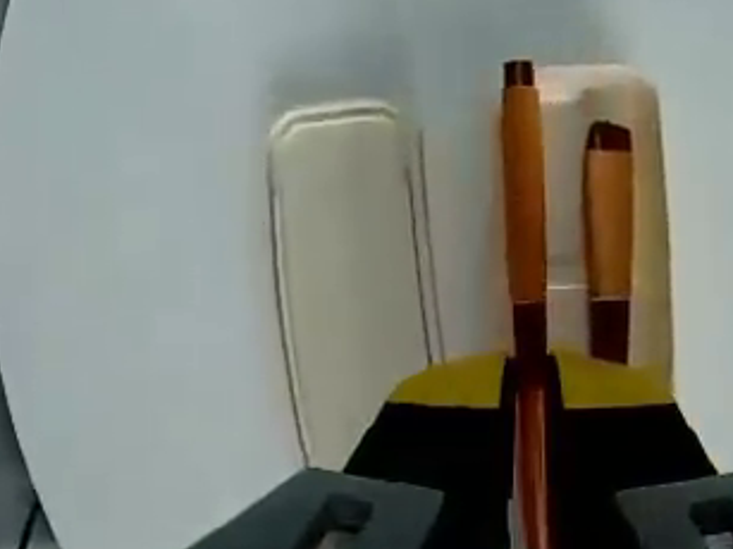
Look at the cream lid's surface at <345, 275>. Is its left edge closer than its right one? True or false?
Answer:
false
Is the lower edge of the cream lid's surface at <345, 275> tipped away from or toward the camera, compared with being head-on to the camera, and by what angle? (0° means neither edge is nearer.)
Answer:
away by 2 degrees
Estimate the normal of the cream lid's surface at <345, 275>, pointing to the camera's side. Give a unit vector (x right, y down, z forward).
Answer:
x=-0.30, y=0.04, z=-0.95
